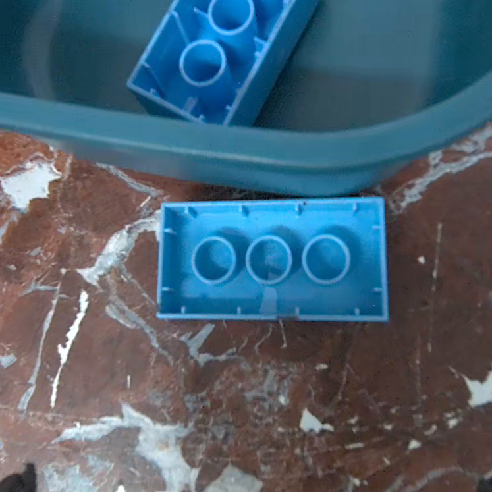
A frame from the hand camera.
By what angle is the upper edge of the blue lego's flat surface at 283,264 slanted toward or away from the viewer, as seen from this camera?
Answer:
away by 8 degrees
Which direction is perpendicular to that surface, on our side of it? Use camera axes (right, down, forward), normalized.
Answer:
(-0.19, -0.18, -0.97)
